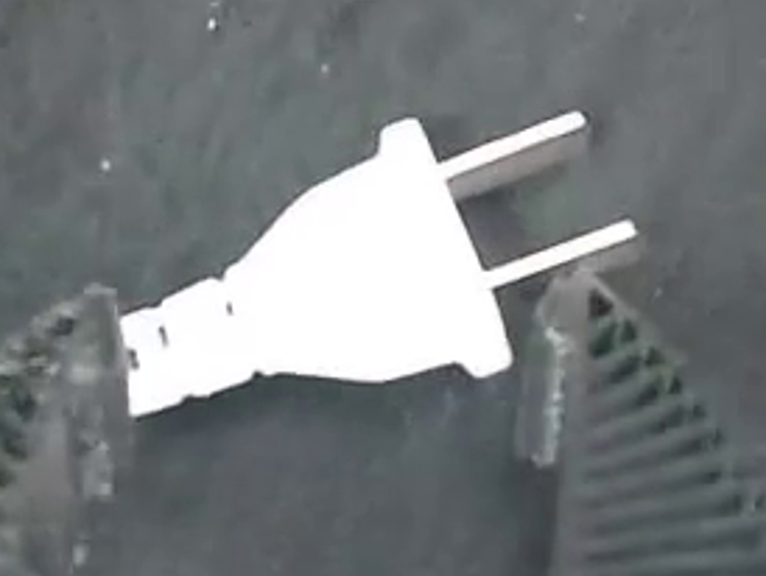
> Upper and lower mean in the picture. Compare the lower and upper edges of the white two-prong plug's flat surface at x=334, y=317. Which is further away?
The lower edge.
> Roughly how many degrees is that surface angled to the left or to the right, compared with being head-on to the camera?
To the right by 5 degrees.
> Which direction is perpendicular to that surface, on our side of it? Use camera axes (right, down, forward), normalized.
[0.12, 0.22, -0.97]
